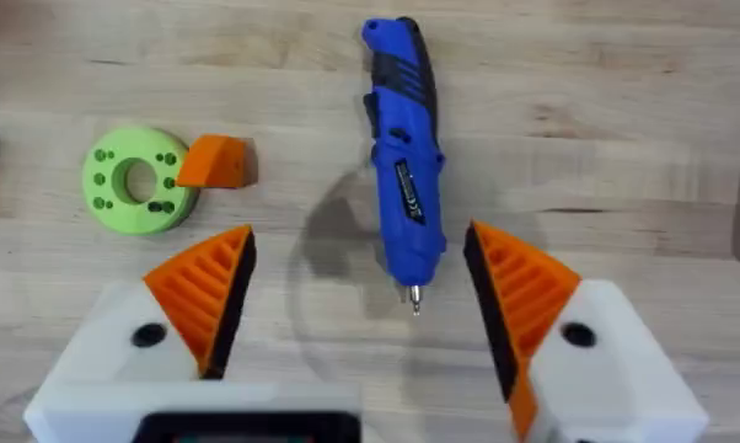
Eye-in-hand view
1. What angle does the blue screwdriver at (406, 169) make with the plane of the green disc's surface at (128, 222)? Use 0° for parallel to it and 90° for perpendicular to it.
3°
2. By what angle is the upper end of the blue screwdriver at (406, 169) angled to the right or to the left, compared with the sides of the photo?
left by 4°
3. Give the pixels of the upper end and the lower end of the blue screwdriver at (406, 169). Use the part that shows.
(395, 15) and (416, 314)
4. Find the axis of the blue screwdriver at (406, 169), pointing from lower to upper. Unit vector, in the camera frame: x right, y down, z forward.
x=-0.07, y=-1.00, z=-0.02
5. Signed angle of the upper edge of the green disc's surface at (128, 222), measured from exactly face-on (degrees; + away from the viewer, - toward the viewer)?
-4
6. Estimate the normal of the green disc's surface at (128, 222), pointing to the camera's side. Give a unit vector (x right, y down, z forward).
x=-0.01, y=0.06, z=-1.00
